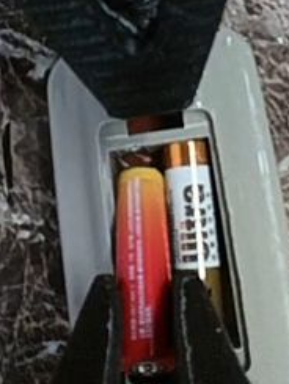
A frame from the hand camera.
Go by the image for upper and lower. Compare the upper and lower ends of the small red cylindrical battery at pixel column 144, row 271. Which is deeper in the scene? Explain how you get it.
Ends: upper column 140, row 168; lower column 149, row 375
Axis, lower to upper (right, down, forward): [-0.04, -0.89, 0.45]
Result: upper

